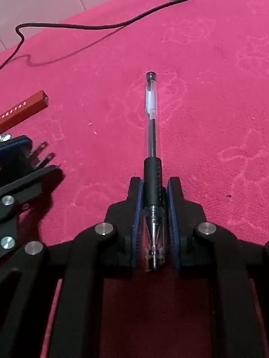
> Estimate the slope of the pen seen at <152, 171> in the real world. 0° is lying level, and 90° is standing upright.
3 deg
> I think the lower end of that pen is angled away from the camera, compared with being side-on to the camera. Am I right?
No
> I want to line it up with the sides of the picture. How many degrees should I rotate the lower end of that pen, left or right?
Turn it left by 2 deg
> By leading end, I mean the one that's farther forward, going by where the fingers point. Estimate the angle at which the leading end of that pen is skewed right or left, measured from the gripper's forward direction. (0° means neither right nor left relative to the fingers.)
Left by 2 deg
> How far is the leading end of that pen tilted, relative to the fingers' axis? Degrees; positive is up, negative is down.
32
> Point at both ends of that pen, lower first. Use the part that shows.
<155, 270> and <150, 71>
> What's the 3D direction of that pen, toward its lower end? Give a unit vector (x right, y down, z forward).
[-0.02, 0.87, -0.48]
